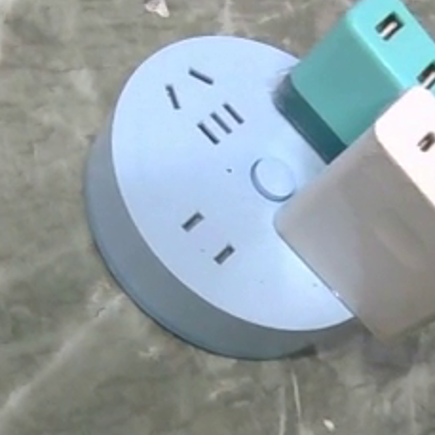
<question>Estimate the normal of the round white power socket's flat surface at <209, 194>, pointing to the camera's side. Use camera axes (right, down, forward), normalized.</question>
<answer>(0.38, -0.42, -0.82)</answer>
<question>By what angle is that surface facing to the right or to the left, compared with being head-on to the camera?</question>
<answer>to the right by 25°</answer>
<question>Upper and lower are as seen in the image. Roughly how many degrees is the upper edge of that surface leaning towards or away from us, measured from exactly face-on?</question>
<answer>away from us by 28°</answer>
